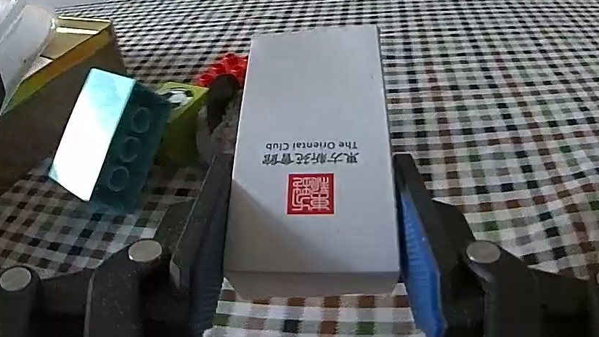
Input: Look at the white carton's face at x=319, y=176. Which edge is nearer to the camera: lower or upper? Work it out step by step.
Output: Normal (right, down, forward): (-0.13, -0.44, -0.89)
Result: the lower edge
